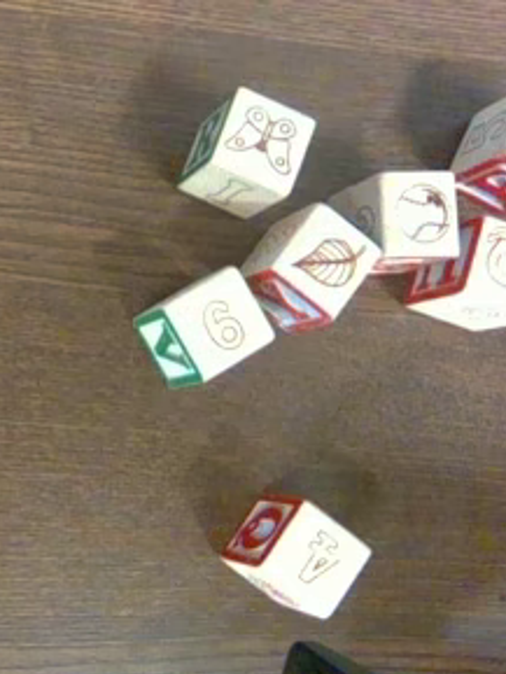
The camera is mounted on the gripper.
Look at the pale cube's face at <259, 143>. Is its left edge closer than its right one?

yes

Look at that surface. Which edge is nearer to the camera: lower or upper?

the lower edge

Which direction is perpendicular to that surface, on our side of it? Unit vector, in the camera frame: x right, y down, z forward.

x=0.47, y=-0.13, z=-0.87

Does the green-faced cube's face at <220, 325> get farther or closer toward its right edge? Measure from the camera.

farther

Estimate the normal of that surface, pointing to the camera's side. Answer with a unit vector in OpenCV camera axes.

x=0.49, y=-0.13, z=-0.86

